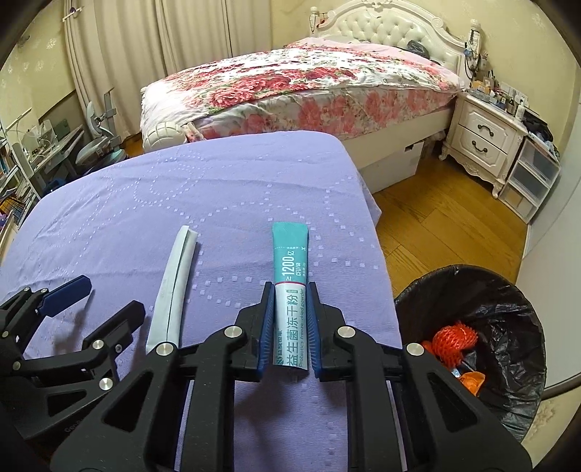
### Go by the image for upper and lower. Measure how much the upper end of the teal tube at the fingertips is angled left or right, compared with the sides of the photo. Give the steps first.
Ends: upper (291,222); lower (289,369)
Result: 1° right

